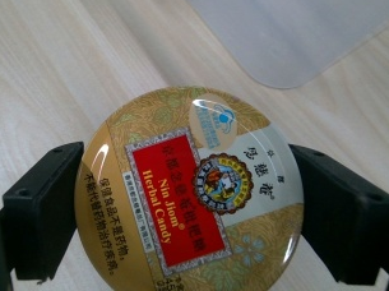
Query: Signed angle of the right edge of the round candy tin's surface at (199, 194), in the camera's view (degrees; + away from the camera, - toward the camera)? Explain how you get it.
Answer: Normal (right, down, forward): [0.11, -0.13, -0.99]
Result: 7
